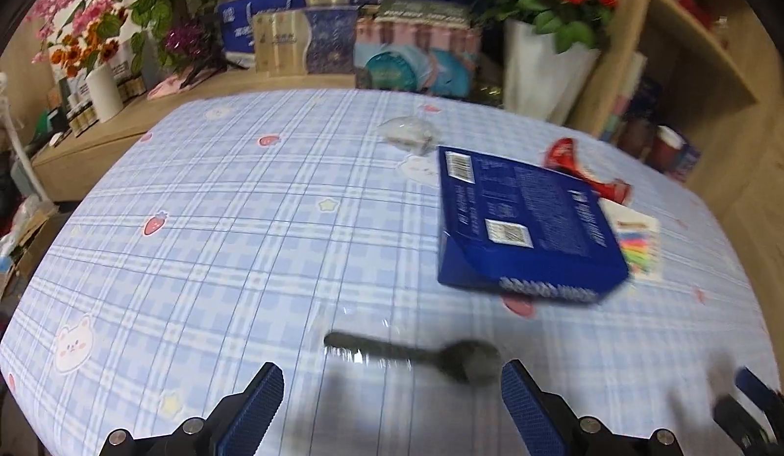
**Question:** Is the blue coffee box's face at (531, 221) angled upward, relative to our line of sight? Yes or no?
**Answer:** Yes

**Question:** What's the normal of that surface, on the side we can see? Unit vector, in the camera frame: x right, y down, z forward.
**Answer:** (0.06, -0.70, -0.72)

